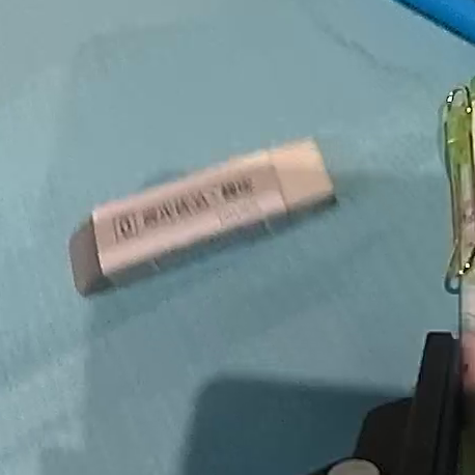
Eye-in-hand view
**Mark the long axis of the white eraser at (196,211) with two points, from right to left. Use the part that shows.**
(327,164) and (67,260)

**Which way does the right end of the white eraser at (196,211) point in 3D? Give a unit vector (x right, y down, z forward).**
(0.94, -0.34, -0.07)

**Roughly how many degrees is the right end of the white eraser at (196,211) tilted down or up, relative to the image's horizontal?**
20 degrees up.

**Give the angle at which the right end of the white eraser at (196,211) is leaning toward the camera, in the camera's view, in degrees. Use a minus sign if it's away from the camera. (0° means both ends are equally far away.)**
7

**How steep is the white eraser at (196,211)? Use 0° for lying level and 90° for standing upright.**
1 degree.

